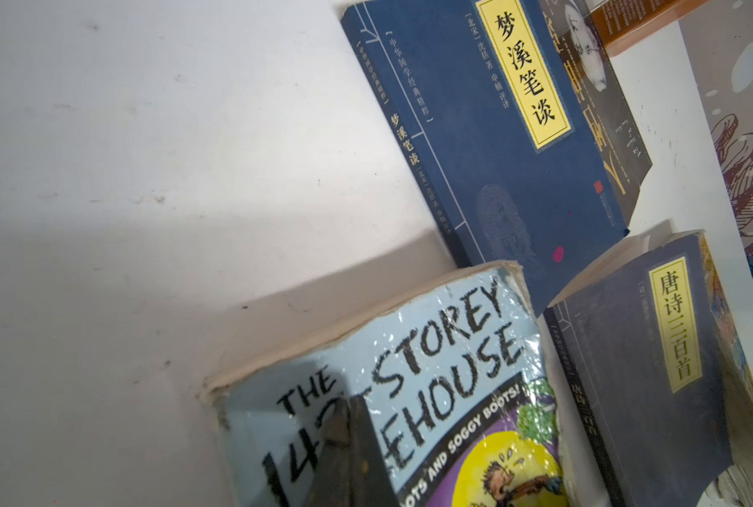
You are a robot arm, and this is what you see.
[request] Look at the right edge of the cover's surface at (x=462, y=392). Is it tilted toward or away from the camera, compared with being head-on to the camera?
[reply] away
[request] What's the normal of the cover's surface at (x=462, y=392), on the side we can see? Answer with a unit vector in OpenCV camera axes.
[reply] (0.47, -0.15, -0.87)
